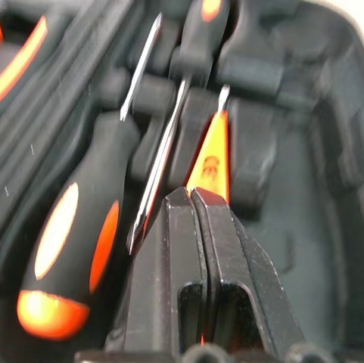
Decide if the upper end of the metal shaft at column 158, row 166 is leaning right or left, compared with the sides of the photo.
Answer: right
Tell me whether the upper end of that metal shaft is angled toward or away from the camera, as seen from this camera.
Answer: away
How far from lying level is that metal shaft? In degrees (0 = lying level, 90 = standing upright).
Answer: 0°
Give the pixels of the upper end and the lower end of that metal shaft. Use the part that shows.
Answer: column 187, row 77 and column 130, row 254
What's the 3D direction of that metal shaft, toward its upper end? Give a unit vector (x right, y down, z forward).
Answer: [0.21, -0.81, 0.55]
